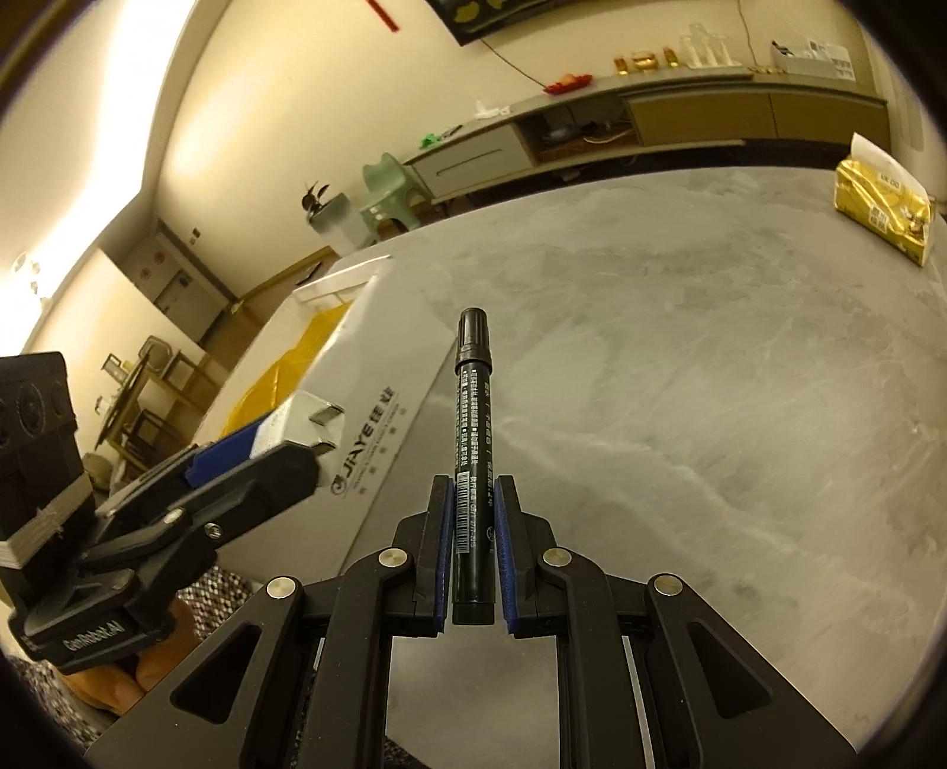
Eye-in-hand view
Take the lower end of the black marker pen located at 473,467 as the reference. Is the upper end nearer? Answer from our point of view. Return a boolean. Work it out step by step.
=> Ends: upper 474,307; lower 472,625
Axis, lower to upper (right, down, forward): [0.01, -0.80, 0.59]
Result: False
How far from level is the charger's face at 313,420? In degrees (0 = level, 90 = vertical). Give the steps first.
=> Normal (right, down, forward): [0.42, -0.54, -0.73]
Up: [-0.48, -0.58, -0.66]
Result: 54 deg
